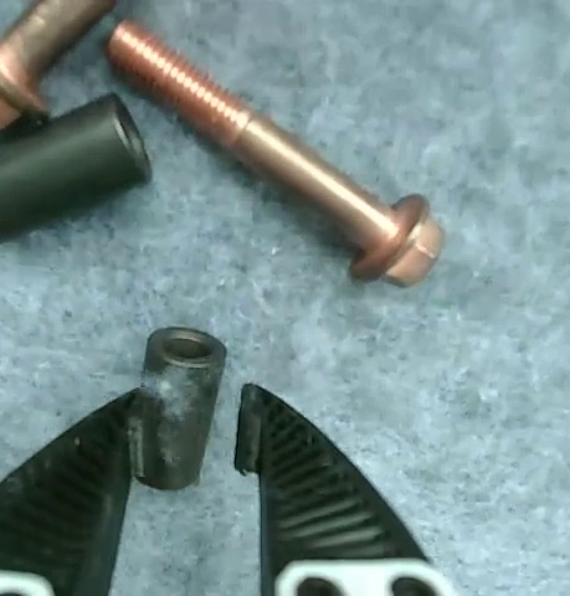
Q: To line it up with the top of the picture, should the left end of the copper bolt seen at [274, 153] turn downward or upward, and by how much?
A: turn it down by 36°
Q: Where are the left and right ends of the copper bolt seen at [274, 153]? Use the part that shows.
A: [112, 33] and [432, 267]
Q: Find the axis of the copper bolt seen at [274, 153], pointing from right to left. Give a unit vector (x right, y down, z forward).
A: [-0.79, -0.56, -0.24]
